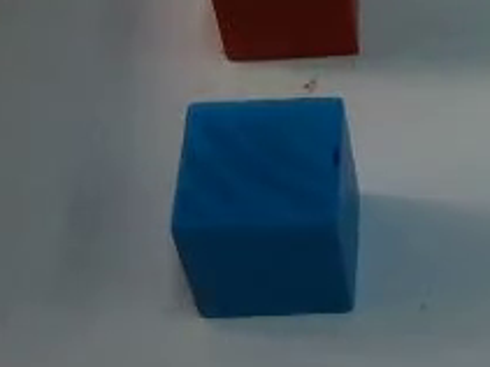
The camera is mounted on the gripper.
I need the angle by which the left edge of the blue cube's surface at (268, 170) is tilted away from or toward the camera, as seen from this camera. away from the camera by 10°
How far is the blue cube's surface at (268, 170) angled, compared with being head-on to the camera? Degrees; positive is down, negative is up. -39
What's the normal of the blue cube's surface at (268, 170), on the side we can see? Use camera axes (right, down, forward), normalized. x=-0.15, y=-0.62, z=-0.77
